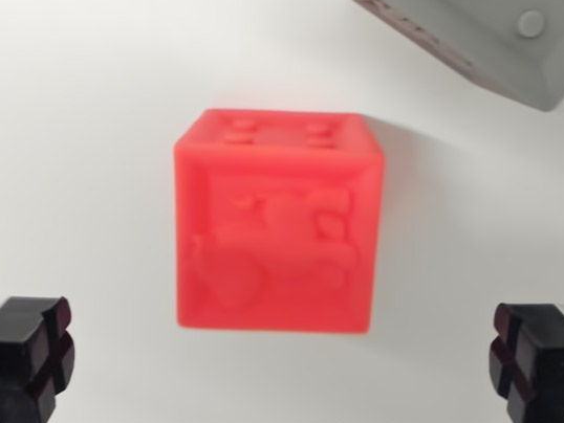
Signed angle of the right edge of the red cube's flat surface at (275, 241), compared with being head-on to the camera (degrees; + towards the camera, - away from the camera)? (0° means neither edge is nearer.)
2
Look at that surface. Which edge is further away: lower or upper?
the lower edge
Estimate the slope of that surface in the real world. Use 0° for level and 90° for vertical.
2°
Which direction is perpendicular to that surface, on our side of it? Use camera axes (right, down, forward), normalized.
(-0.02, 0.32, -0.95)
